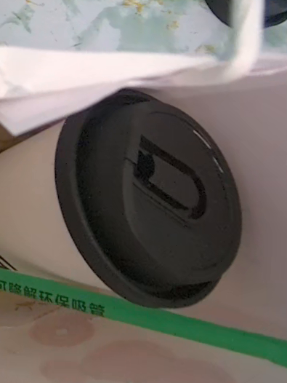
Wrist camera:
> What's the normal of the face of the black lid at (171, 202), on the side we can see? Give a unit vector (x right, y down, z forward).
x=0.73, y=-0.04, z=-0.68
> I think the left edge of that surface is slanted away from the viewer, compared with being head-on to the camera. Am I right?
no
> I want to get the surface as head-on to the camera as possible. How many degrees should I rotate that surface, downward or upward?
turn it down by 3°
